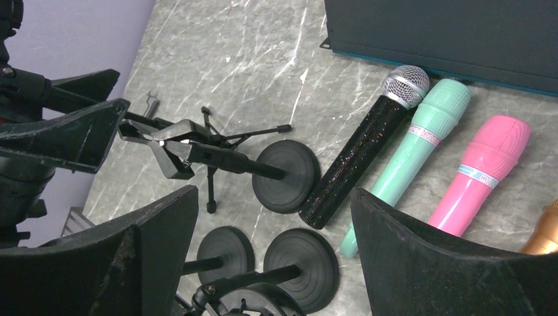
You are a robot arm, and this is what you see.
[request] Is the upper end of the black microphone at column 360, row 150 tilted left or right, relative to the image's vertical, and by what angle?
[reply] 36 deg right
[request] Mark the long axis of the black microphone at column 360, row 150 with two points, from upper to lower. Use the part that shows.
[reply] column 420, row 68 and column 307, row 224
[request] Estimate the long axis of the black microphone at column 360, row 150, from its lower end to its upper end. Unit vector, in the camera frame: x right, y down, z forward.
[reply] x=0.54, y=-0.81, z=-0.22
